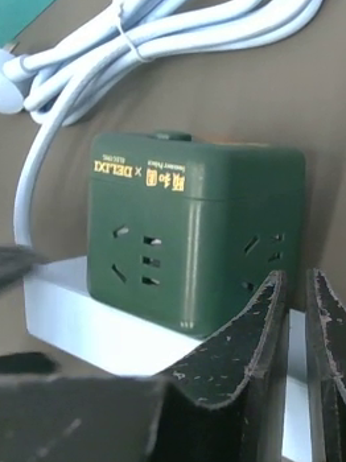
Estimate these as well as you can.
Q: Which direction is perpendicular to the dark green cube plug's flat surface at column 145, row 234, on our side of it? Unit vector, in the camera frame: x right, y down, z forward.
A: [-0.69, 0.09, -0.72]
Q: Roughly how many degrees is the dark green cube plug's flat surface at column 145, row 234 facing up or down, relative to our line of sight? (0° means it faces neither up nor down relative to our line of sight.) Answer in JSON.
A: {"direction": "down", "degrees": 8}
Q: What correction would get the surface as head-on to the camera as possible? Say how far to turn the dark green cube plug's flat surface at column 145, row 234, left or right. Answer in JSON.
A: {"turn": "right", "degrees": 47}
